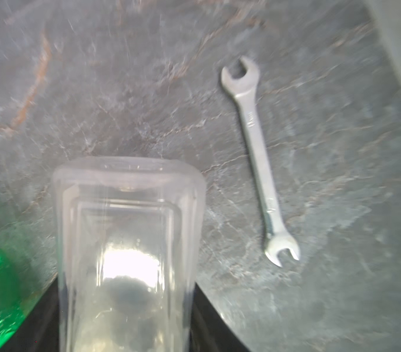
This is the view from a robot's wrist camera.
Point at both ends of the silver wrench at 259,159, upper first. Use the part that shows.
235,59 and 284,267
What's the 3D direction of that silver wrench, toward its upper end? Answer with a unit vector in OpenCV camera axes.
[-0.21, -0.98, -0.06]
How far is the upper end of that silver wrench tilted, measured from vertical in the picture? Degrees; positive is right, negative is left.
-13
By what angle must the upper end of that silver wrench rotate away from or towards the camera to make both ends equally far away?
turn it 3° away from the camera
